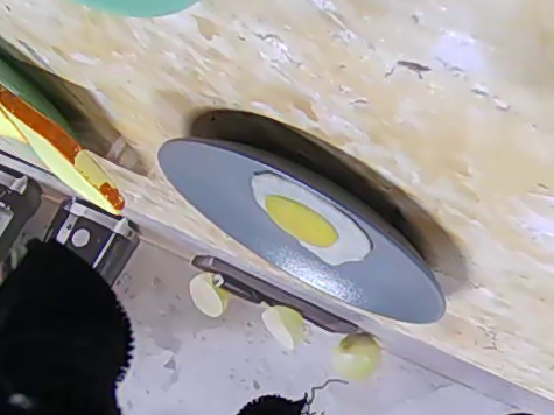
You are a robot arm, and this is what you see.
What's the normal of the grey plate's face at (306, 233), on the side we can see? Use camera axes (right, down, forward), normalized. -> (-0.46, 0.81, -0.37)
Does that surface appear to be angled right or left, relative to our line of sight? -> left
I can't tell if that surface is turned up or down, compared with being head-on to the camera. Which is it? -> down
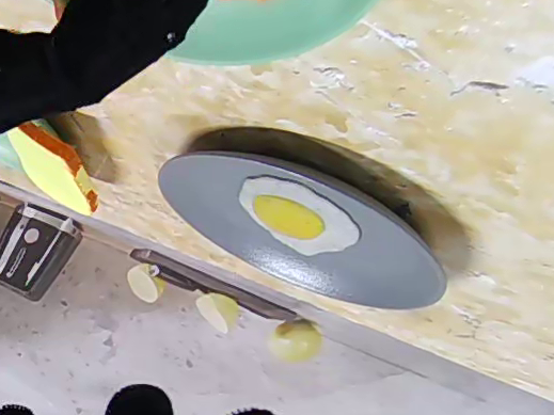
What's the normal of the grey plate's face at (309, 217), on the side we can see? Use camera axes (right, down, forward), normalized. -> (-0.41, 0.80, -0.43)
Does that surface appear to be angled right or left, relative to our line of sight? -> left
